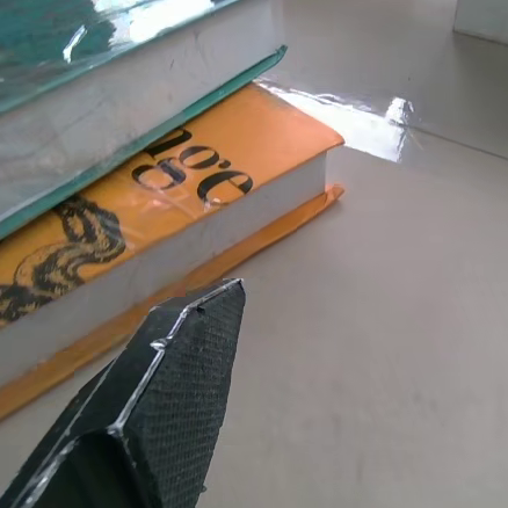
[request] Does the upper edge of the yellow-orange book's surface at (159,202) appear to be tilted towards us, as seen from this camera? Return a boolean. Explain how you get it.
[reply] Normal (right, down, forward): [-0.09, -0.67, -0.74]
Result: false
